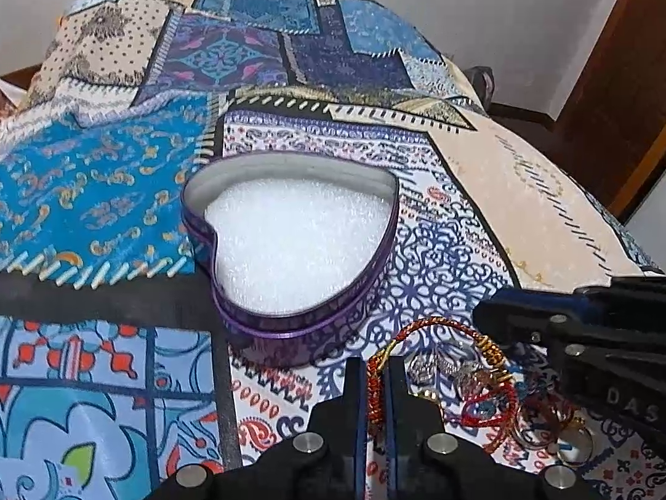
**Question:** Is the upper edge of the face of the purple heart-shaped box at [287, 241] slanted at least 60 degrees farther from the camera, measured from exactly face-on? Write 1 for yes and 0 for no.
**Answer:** 0

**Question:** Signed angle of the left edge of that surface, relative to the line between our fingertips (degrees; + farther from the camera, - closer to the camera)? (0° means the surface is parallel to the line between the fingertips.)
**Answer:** -7

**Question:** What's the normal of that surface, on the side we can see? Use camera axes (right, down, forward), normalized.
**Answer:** (0.05, -0.65, -0.76)

